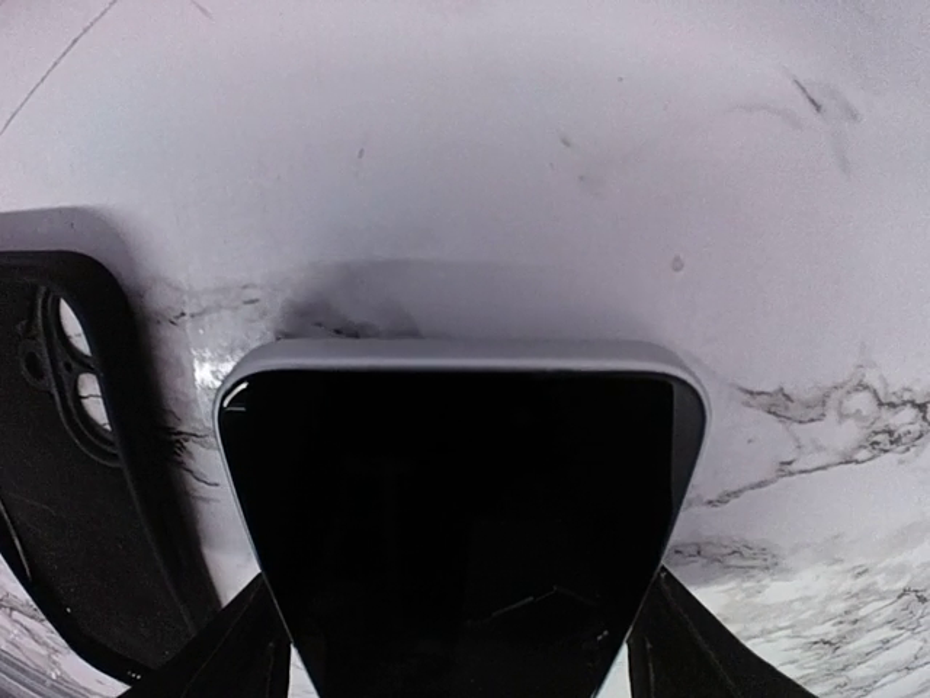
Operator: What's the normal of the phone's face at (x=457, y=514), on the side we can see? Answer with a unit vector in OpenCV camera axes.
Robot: x=0.01, y=0.41, z=-0.91
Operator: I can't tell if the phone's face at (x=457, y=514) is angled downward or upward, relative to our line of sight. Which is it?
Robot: Down
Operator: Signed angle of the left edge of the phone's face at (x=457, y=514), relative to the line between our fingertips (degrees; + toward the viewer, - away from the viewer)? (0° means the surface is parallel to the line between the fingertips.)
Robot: -1
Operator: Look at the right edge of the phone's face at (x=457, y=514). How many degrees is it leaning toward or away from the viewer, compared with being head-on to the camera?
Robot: 0°
